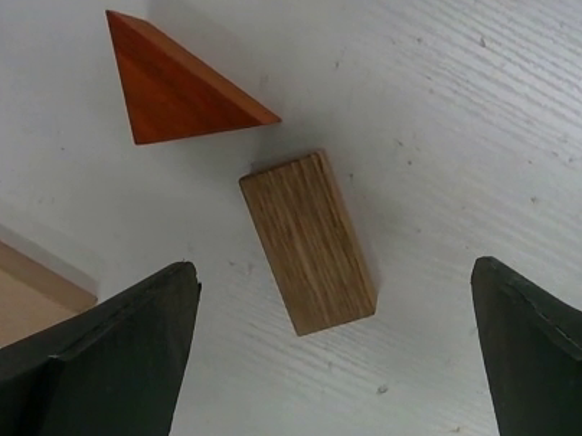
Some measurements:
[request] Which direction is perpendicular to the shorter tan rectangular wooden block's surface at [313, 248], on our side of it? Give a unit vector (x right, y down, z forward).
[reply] x=-0.19, y=0.22, z=-0.96
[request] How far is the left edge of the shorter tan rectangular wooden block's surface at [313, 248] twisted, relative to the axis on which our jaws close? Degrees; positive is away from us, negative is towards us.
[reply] 5
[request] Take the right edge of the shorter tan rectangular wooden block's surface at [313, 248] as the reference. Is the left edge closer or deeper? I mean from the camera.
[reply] deeper
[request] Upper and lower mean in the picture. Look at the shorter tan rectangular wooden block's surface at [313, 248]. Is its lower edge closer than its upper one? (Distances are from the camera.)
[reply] no
